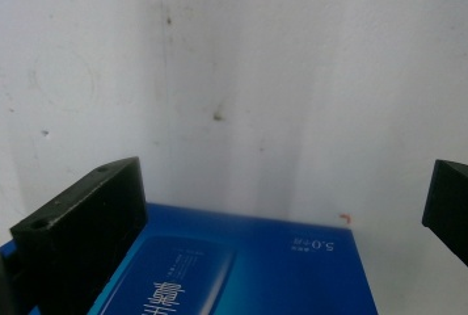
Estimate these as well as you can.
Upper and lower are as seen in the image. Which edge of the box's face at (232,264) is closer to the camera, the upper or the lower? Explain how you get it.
Normal (right, down, forward): (0.05, -0.93, -0.36)
Result: Lower

